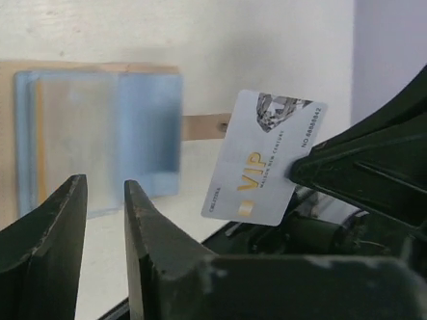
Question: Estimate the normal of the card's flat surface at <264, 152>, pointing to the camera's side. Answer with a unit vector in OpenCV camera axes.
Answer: [0.20, 0.34, -0.92]

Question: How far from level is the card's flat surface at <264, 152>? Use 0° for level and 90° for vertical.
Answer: 46 deg

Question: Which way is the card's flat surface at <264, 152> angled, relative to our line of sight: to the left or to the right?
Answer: right

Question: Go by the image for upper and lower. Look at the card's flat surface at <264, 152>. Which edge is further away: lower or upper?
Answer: lower

